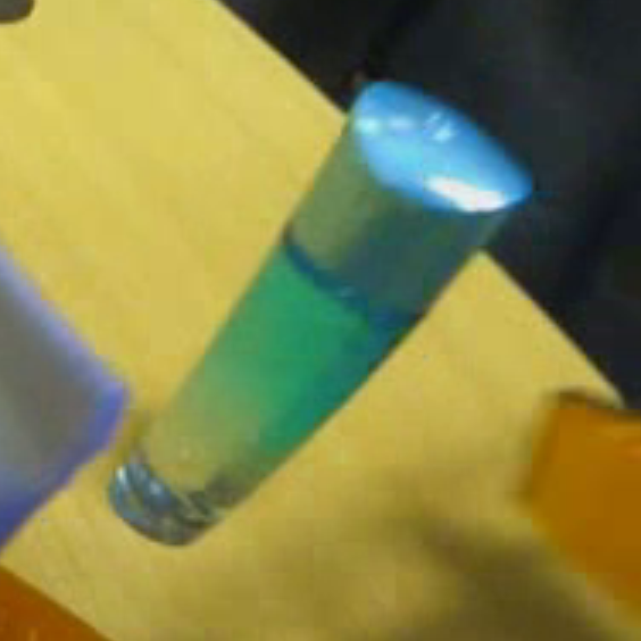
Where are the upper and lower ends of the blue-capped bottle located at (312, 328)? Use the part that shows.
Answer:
(463, 113) and (137, 528)
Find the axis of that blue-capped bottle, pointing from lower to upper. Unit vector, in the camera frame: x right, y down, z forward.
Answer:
(0.43, -0.62, -0.66)
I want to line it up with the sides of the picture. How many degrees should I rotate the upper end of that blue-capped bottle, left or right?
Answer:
turn it left by 38 degrees
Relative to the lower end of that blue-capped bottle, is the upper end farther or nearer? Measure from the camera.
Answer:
nearer
